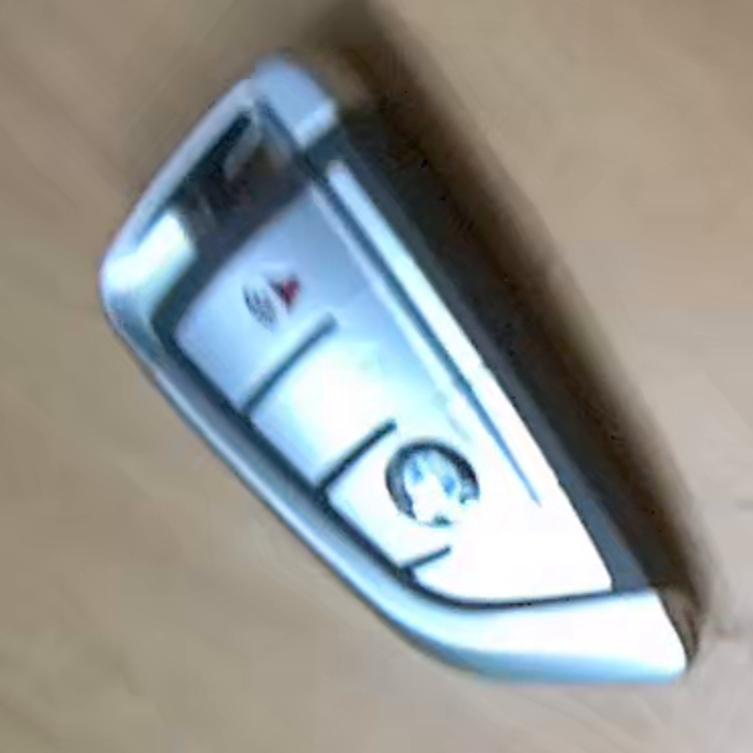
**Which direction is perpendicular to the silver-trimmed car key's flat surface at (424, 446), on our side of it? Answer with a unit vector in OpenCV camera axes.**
[-0.36, 0.29, -0.89]

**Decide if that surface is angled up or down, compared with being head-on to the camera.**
Down

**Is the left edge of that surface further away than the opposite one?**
Yes

